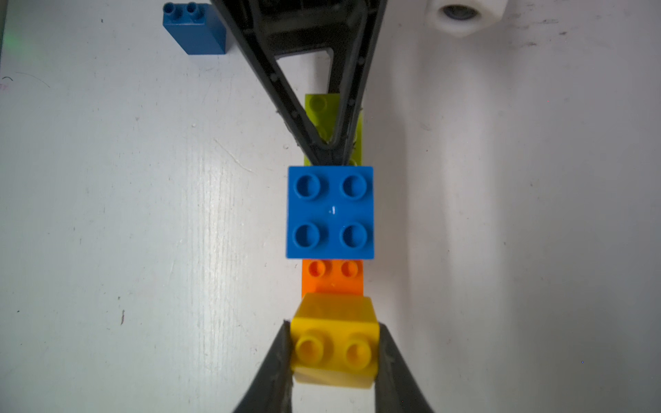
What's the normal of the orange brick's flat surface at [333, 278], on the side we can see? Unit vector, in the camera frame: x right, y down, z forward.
[-0.05, -0.03, -1.00]
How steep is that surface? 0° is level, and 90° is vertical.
5 deg
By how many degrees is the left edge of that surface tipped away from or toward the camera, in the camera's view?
2 deg away
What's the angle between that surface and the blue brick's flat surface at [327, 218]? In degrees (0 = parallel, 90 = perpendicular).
4 deg
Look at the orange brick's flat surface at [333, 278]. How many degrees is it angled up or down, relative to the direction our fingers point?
28 deg up
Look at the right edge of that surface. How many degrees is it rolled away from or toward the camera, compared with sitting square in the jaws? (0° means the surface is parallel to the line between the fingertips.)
2 deg toward
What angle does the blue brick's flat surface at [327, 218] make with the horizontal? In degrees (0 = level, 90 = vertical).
2 deg
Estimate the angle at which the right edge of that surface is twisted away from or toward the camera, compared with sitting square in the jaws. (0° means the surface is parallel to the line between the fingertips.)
1 deg away
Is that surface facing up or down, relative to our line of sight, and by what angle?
1 deg up
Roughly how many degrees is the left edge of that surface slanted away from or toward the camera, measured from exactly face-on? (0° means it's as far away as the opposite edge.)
0 deg
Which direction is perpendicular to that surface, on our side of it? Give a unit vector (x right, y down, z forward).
[0.01, -0.07, -1.00]
